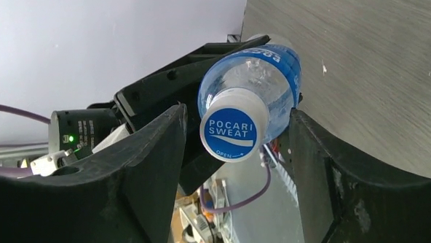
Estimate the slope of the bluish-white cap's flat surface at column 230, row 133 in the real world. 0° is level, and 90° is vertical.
58°
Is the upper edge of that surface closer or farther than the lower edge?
Closer
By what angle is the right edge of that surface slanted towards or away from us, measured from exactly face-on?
13° towards us
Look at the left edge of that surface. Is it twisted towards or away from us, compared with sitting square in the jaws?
Away from us
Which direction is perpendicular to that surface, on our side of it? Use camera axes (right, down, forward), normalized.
(-0.26, 0.30, -0.92)
